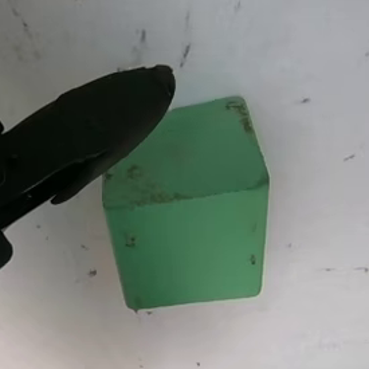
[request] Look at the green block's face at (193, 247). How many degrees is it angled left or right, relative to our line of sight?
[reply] Right by 8 deg.
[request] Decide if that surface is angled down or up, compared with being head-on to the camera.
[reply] Down.
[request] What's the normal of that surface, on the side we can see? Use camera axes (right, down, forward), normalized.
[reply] [0.10, 0.57, -0.81]
